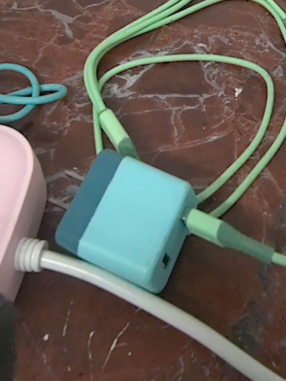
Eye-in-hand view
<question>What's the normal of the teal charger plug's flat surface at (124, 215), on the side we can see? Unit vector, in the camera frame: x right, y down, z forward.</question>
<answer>(-0.23, -0.33, -0.92)</answer>
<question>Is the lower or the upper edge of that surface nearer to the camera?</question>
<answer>The lower edge</answer>
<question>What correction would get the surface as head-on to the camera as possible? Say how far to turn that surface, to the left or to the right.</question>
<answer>Turn it to the right by 16°</answer>
